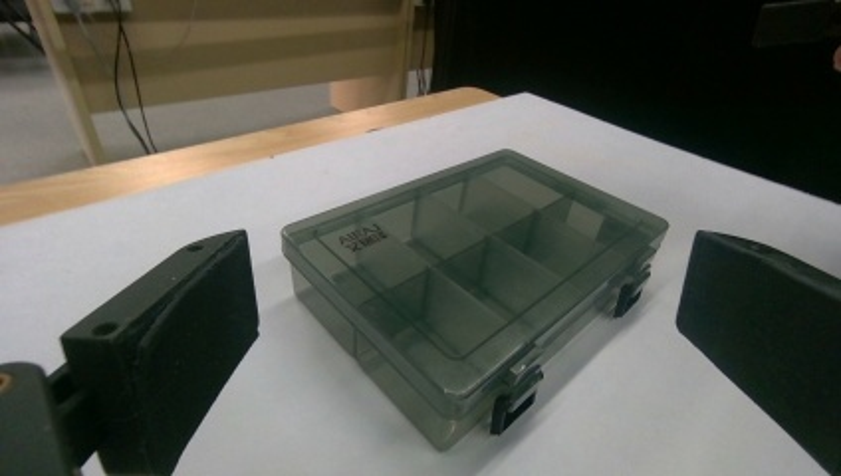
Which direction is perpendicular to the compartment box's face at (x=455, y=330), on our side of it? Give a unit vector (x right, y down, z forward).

x=0.10, y=-0.82, z=-0.56

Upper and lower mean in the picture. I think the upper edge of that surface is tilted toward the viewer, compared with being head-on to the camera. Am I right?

nope

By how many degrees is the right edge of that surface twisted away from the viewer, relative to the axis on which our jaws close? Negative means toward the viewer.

6

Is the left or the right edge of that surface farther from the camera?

right

